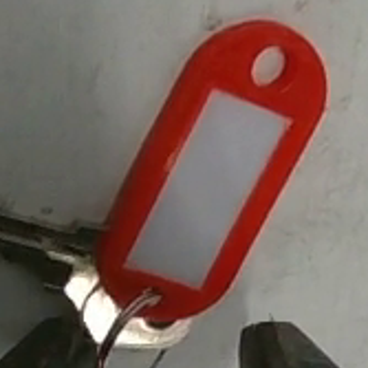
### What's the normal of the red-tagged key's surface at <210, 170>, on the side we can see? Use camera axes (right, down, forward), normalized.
(0.29, 0.49, -0.83)

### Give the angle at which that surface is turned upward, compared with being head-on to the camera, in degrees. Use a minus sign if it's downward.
-30

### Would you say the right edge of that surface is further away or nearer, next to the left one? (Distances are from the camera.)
Further away.

